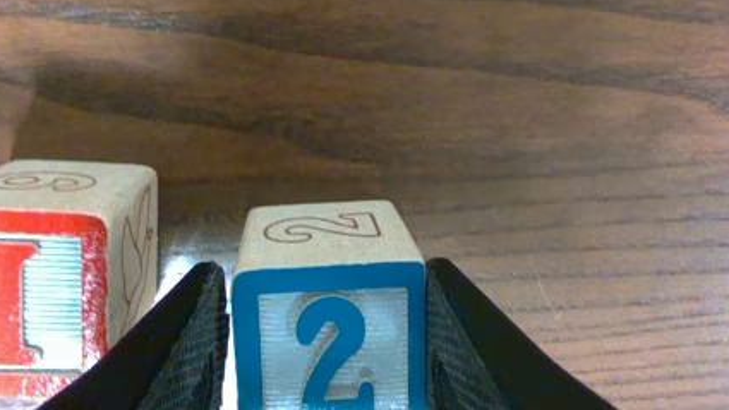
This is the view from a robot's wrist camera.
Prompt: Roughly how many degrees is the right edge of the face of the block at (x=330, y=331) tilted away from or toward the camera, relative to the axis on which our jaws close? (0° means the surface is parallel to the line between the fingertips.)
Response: Away from the camera by 3°

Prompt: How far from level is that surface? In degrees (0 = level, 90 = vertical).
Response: 4°

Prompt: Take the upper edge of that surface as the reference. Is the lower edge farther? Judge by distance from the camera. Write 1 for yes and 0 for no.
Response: 1

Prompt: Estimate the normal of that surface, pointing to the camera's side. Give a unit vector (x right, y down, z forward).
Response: (0.13, 0.23, -0.97)

